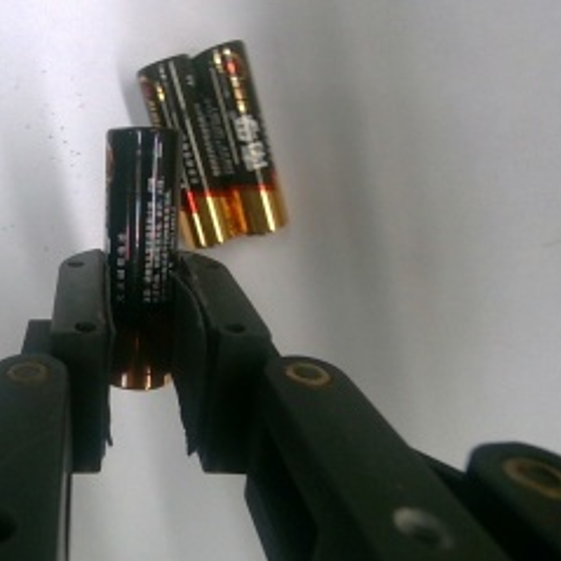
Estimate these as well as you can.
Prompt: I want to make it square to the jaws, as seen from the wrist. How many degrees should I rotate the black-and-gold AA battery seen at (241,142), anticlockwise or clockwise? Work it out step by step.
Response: Ends: upper (216,46); lower (265,233)
Axis, lower to upper (right, down, forward): (-0.23, -0.93, -0.30)
Fingers: (-0.33, -0.31, 0.89)
Result: Turn it clockwise by 19°

